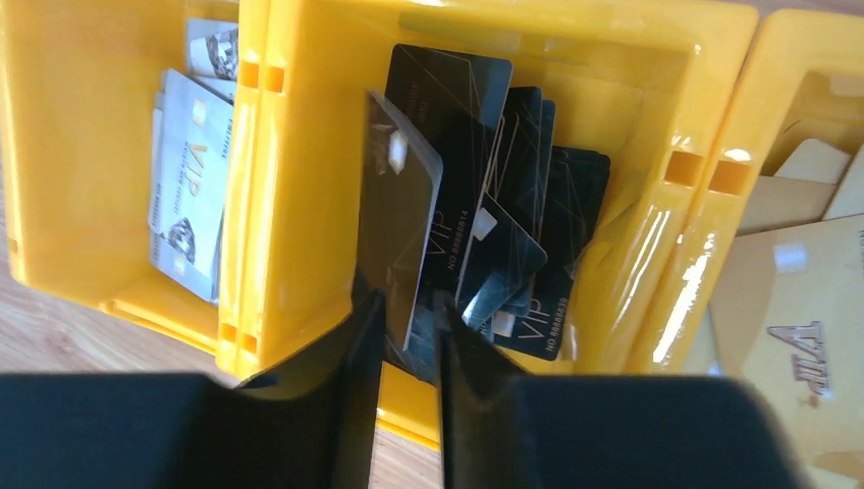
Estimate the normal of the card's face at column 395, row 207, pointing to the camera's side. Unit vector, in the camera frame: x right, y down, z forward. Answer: x=-0.62, y=0.23, z=-0.75
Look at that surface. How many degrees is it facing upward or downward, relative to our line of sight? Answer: 13 degrees down
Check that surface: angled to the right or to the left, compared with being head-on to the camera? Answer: left
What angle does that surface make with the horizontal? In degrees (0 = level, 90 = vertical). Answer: 20 degrees
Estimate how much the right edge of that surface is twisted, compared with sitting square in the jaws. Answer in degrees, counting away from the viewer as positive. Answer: -38
